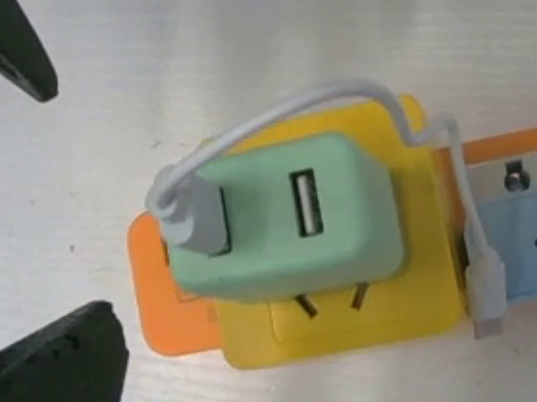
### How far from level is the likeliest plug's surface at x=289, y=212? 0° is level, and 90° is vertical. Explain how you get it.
Normal (right, down, forward): (-0.19, -0.18, -0.96)
Up: (-0.27, -0.09, -0.96)
Result: 7°.

